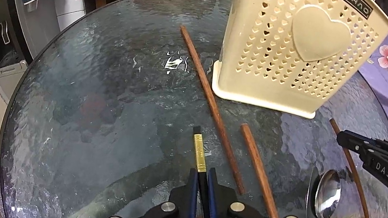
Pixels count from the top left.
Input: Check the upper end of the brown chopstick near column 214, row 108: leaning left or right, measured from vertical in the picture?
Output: left
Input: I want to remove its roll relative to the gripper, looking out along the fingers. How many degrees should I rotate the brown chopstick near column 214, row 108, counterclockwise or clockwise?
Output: turn it 20 degrees clockwise
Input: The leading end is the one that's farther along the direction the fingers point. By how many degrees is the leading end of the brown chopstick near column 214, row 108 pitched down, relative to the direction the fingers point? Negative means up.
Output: -47
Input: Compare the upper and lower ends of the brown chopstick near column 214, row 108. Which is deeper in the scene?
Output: the upper end
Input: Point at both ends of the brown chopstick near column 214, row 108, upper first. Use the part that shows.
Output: column 182, row 25 and column 243, row 193
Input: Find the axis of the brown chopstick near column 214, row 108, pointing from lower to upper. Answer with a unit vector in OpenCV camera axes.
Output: x=-0.23, y=-0.80, z=0.55
